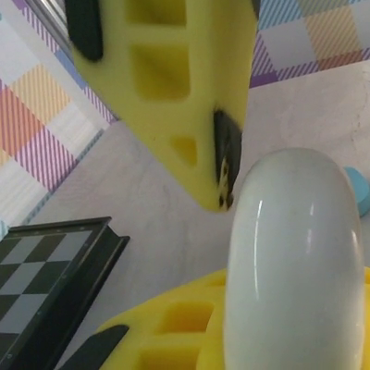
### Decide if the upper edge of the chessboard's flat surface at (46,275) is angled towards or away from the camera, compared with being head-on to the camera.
away from the camera

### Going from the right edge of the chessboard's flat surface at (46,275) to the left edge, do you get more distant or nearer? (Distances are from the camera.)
more distant

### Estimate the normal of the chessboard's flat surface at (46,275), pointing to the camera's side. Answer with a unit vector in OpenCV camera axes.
[-0.48, -0.69, -0.54]

